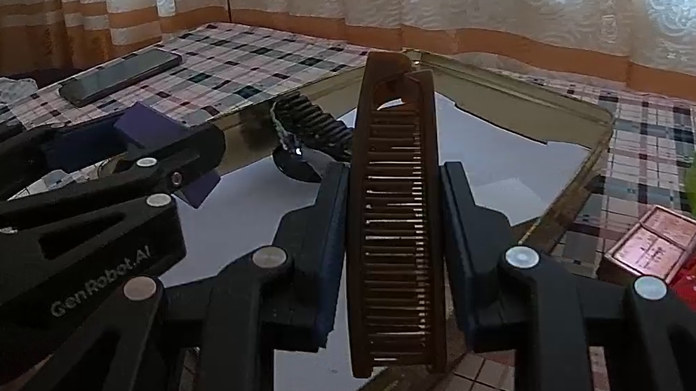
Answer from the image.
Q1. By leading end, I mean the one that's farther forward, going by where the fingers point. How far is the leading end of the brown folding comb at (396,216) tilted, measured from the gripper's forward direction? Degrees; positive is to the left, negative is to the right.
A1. 1

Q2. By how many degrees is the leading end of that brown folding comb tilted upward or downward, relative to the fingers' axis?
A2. up by 36°

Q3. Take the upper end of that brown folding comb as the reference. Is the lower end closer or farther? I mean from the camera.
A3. closer

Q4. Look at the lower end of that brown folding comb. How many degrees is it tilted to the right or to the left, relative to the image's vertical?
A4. right by 1°

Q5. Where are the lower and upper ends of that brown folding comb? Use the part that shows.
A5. (399,377) and (393,52)

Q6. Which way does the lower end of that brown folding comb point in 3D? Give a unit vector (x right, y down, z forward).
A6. [-0.04, 0.93, -0.37]

